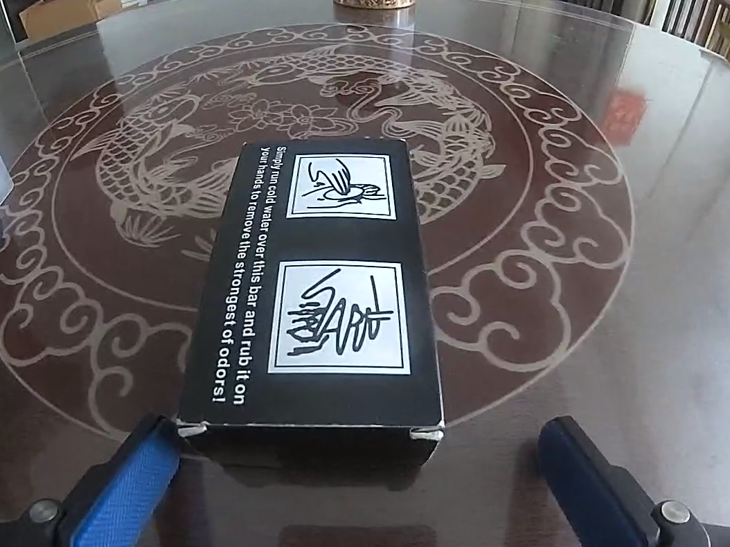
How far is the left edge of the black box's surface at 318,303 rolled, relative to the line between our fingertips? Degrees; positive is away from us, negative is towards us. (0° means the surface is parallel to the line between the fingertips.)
0
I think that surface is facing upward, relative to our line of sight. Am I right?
Yep
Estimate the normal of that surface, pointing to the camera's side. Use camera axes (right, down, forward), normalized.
x=0.02, y=-0.64, z=-0.77
